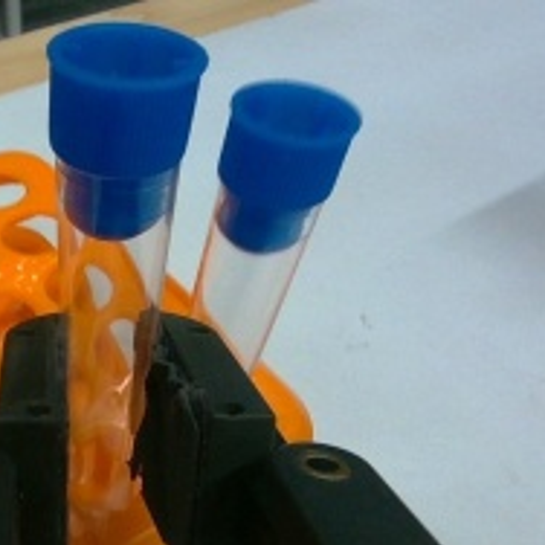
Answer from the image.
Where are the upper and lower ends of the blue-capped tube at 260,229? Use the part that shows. 313,85 and 213,358
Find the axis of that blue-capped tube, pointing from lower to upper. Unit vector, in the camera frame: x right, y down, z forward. (0.26, -0.69, -0.68)
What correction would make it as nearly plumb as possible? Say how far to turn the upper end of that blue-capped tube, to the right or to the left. Turn it 2° left.
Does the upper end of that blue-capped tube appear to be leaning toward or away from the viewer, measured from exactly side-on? Toward.
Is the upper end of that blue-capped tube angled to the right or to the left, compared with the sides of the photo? Right.
